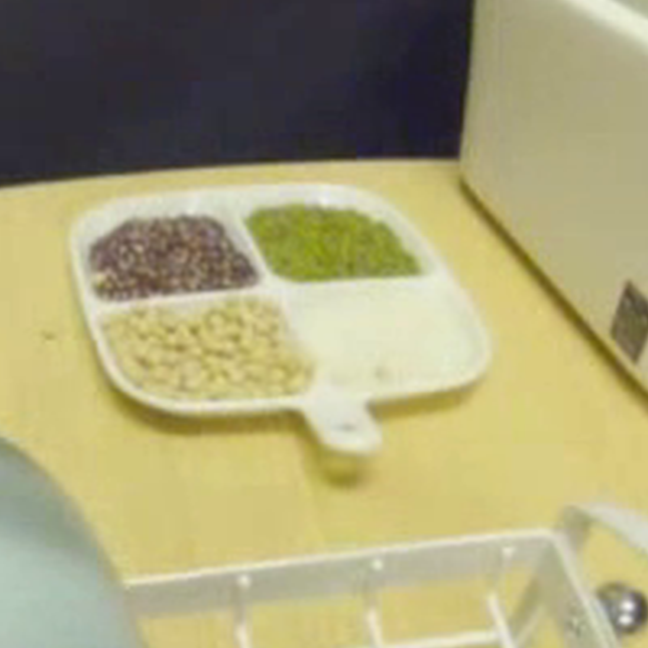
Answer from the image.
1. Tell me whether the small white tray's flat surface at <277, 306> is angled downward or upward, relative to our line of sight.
up
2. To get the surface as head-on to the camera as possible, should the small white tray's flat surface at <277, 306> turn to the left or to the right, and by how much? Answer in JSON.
{"turn": "left", "degrees": 5}
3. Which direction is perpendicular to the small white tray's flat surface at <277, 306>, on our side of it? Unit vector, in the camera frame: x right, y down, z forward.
(0.09, -0.78, -0.61)
